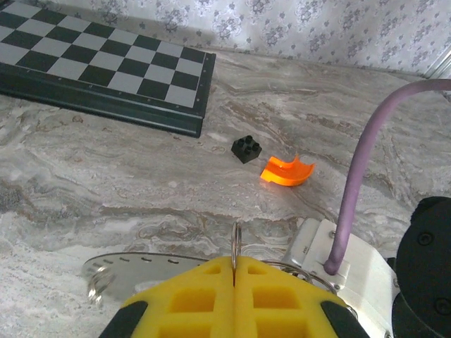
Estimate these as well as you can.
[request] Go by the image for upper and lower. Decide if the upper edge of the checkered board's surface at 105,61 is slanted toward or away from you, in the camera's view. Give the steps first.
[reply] Normal (right, down, forward): (0.23, -0.60, -0.76)
Result: Away from me.
